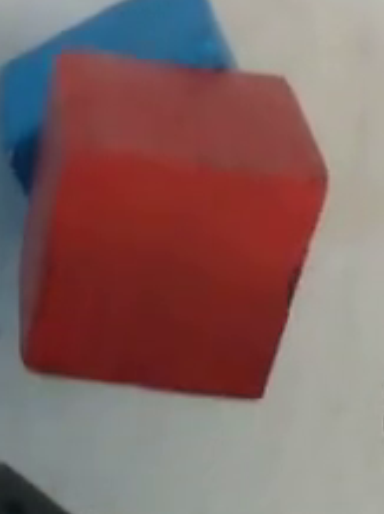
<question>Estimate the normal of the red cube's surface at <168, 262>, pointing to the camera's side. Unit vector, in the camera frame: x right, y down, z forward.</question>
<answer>(0.07, 0.46, -0.89)</answer>
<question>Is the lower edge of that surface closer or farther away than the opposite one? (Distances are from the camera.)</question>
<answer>Farther away</answer>
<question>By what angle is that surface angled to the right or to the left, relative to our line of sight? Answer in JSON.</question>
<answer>{"direction": "right", "degrees": 4}</answer>
